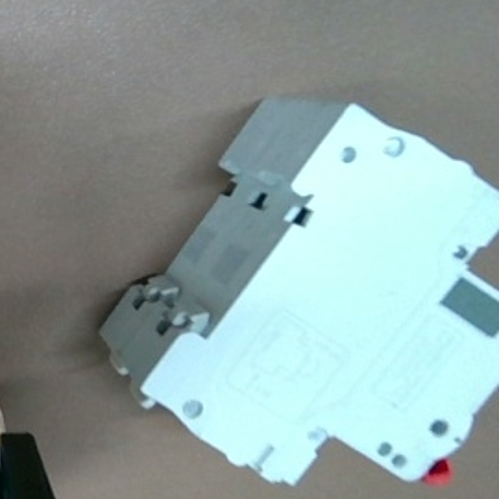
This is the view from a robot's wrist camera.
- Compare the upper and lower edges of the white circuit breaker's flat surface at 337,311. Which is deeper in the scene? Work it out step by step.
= Normal (right, down, forward): (0.43, 0.24, -0.87)
Result: The lower edge
